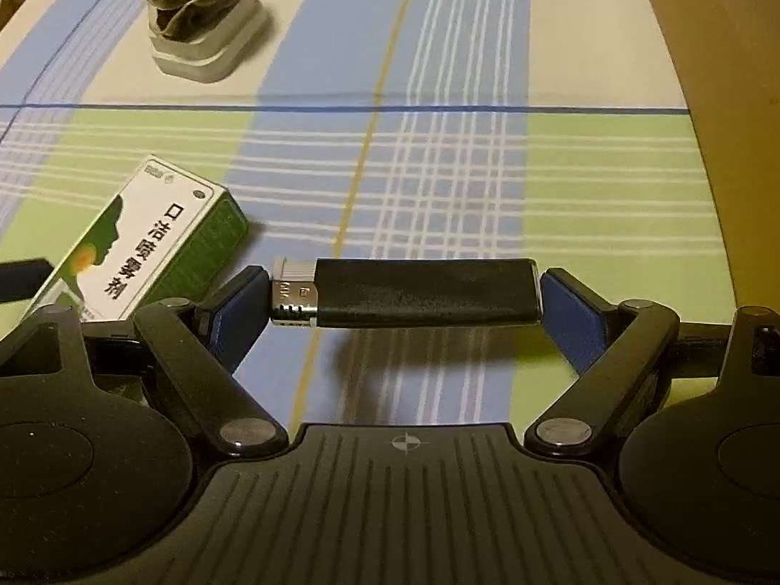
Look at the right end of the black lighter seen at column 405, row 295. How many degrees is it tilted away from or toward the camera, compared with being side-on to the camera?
2 degrees away
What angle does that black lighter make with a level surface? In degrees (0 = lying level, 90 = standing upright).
11 degrees
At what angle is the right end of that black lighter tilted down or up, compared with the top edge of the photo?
1 degree up
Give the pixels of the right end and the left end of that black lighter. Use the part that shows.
column 540, row 290 and column 270, row 295
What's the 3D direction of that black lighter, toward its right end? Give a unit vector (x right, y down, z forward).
(1.00, -0.01, 0.01)
